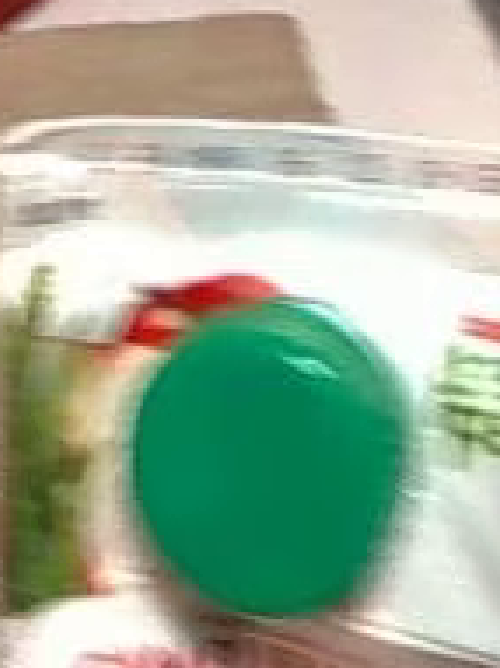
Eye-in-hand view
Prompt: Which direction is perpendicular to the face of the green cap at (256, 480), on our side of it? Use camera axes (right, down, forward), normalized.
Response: (-0.16, 0.23, -0.96)

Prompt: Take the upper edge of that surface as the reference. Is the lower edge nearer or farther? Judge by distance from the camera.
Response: farther

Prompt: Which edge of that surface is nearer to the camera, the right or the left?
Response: right

